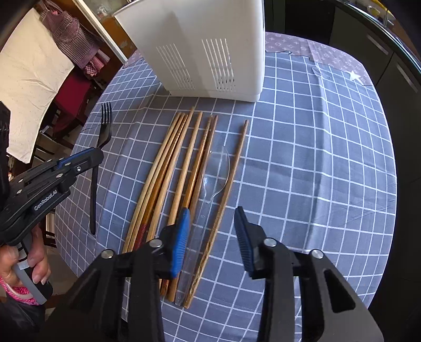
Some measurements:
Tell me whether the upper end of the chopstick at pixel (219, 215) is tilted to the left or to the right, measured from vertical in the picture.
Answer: To the right
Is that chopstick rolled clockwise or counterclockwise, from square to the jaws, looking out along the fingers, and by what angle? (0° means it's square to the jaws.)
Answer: 20° clockwise
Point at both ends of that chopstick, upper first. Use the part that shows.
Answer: (247, 120) and (185, 308)
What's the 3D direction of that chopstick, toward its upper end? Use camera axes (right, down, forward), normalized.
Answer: (0.31, -0.93, 0.20)
